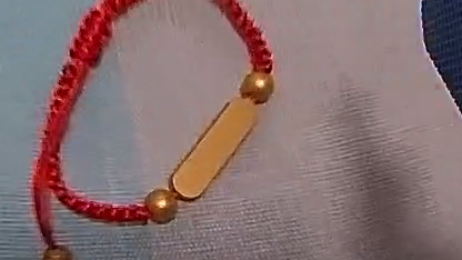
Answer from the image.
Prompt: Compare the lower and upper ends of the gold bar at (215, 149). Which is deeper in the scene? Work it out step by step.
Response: Ends: lower (177, 196); upper (251, 100)
Axis, upper to lower (right, down, forward): (-0.56, 0.79, -0.24)
Result: the upper end

